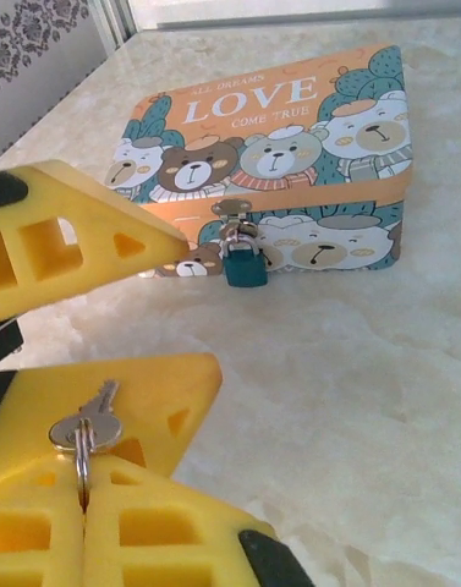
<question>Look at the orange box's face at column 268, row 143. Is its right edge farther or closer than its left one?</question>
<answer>Closer</answer>
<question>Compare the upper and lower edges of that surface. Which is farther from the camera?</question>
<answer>Upper</answer>
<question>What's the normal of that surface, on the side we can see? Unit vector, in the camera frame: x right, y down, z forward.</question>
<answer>[-0.18, -0.62, -0.76]</answer>
